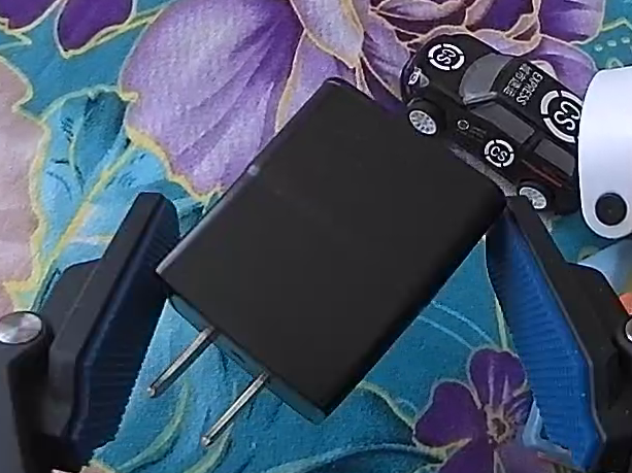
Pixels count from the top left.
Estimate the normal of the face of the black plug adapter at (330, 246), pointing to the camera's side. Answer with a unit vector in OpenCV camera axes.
[0.02, -0.26, -0.96]
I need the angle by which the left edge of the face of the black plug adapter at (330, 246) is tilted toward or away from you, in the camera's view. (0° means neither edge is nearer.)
3° toward
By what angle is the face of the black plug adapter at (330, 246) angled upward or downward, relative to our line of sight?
14° up
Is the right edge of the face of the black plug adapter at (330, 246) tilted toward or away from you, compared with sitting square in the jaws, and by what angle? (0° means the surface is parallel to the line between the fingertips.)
1° away
